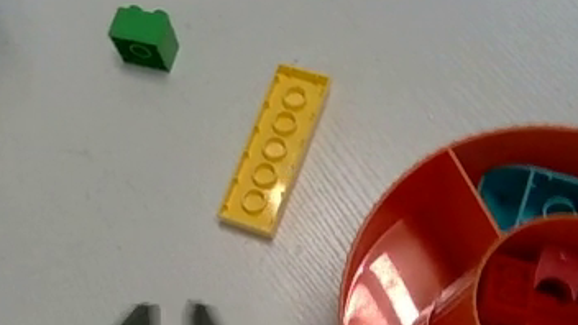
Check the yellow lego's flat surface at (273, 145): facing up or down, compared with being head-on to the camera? Up
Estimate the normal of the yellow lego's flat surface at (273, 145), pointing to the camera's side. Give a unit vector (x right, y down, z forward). [-0.07, -0.38, -0.92]
